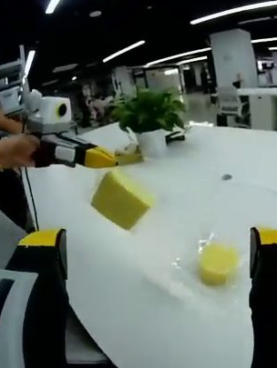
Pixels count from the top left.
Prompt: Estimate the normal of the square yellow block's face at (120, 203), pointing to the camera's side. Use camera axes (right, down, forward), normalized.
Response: [-0.32, 0.28, -0.90]

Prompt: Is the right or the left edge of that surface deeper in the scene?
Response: The left edge.

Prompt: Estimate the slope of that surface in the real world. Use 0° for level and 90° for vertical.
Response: 75 degrees.

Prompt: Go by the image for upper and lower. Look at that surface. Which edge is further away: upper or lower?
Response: The lower edge.

